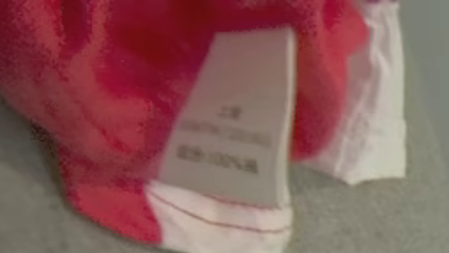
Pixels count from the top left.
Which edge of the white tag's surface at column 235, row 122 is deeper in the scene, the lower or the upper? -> upper
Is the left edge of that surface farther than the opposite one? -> yes
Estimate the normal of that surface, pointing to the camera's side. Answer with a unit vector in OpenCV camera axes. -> [-0.68, -0.30, -0.67]
